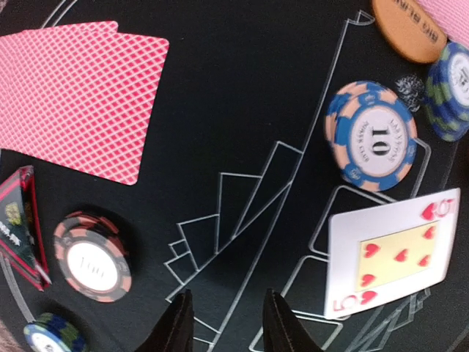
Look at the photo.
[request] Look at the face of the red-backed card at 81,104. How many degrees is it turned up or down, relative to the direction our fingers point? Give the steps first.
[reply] Normal (right, down, forward): (0.03, 0.18, -0.98)
Fingers: (-0.02, -0.43, 0.90)
Result: 15° up
